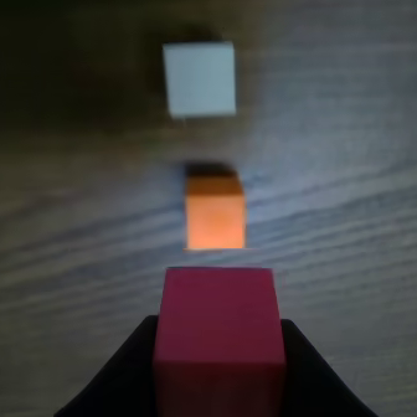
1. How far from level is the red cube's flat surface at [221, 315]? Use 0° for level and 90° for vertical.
72 degrees.
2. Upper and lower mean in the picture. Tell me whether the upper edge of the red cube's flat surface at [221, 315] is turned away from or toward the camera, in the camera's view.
Away.
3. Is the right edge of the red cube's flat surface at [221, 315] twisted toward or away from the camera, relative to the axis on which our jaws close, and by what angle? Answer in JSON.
{"direction": "away", "degrees": 5}
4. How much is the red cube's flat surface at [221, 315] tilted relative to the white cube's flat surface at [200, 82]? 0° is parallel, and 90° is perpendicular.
74 degrees.
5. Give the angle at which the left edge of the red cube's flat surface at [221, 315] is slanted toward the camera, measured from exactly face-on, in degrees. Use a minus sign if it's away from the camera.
5
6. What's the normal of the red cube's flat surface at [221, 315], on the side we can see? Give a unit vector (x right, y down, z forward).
(0.05, -0.75, -0.66)
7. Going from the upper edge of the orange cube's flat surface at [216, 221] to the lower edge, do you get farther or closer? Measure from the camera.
Farther.
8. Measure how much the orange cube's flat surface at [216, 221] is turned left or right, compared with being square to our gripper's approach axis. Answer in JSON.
{"direction": "right", "degrees": 6}
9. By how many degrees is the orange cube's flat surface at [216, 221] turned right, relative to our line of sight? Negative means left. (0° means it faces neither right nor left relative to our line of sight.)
3
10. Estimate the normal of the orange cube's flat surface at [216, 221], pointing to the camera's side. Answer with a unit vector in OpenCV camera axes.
(0.04, 0.38, -0.93)
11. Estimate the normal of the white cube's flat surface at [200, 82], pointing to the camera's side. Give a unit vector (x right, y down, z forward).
(0.03, 0.43, -0.90)
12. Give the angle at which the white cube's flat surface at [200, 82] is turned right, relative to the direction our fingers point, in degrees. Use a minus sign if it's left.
6
